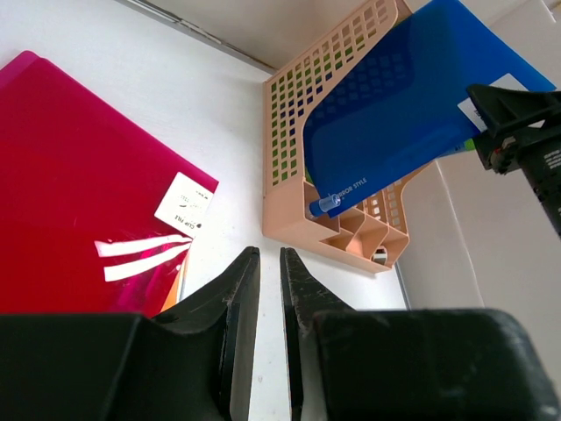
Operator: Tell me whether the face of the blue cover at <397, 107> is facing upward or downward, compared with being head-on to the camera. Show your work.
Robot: Normal (right, down, forward): x=-0.59, y=-0.37, z=-0.72
Result: Up.
